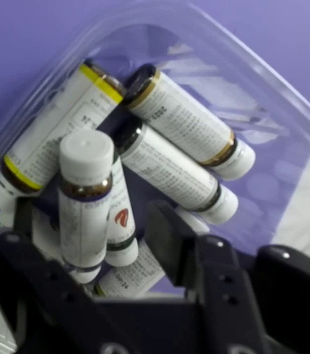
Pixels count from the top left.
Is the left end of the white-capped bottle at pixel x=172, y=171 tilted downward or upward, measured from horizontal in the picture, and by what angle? 39° upward
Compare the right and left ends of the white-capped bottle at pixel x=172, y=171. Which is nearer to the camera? the left end
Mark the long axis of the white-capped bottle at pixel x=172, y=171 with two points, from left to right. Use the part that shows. x=120, y=129 and x=230, y=218
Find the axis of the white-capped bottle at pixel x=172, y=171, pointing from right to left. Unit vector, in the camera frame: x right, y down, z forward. (-0.66, -0.55, -0.52)
